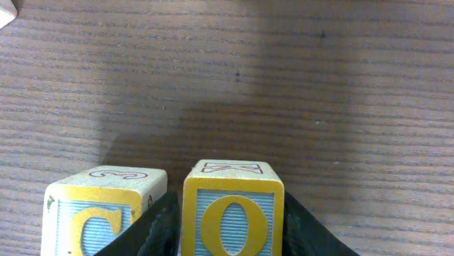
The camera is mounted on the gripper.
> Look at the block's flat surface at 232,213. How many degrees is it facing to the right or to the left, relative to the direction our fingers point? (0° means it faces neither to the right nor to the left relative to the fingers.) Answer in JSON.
{"direction": "left", "degrees": 2}
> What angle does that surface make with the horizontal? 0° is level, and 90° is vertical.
3 deg
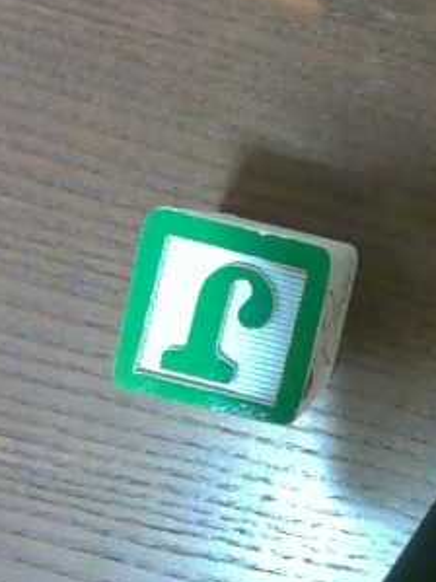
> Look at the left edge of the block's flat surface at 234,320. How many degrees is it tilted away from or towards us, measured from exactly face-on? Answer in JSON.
{"direction": "away", "degrees": 19}
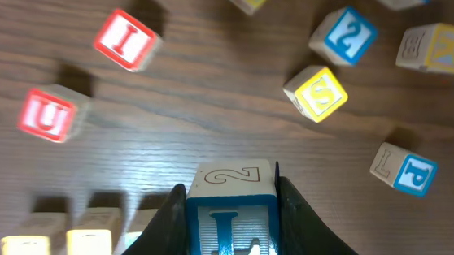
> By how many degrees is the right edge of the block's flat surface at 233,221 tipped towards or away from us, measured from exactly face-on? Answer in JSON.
{"direction": "towards", "degrees": 2}
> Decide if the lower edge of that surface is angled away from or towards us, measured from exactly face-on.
away
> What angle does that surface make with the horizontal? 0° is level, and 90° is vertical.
8 deg
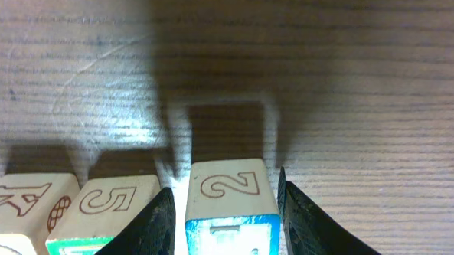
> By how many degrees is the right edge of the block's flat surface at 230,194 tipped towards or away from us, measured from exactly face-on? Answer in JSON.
{"direction": "towards", "degrees": 3}
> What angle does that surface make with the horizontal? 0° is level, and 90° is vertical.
86 deg
